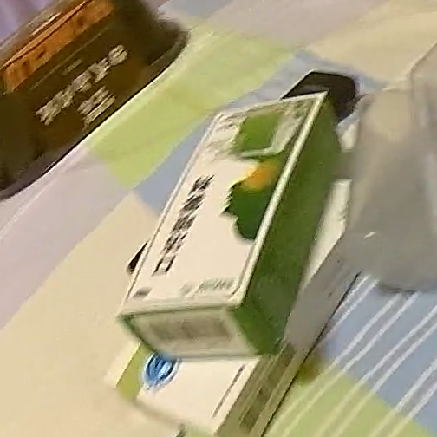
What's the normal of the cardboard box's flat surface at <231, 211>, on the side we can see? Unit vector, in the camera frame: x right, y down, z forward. x=-0.42, y=-0.70, z=-0.58
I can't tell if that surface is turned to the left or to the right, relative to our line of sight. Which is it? left
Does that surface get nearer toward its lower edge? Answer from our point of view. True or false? true
